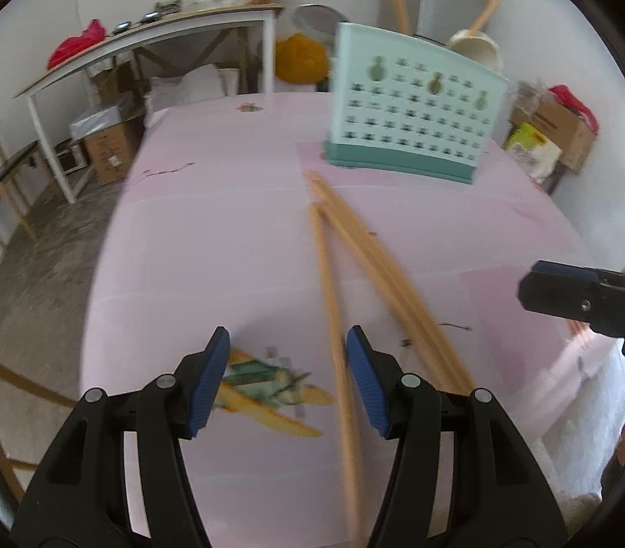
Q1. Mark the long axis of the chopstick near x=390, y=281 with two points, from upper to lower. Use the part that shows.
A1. x=305, y=172 and x=462, y=398

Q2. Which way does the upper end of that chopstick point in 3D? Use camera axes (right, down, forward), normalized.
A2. (-0.41, -0.75, 0.52)

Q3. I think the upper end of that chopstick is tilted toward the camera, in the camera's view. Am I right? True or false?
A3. false

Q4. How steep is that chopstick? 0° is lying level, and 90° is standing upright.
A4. 0°

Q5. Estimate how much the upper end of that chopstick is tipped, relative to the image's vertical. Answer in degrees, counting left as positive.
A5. 35

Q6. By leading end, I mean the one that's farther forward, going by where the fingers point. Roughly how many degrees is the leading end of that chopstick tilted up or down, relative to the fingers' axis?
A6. up by 36°

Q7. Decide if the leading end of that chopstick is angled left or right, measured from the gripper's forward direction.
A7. left

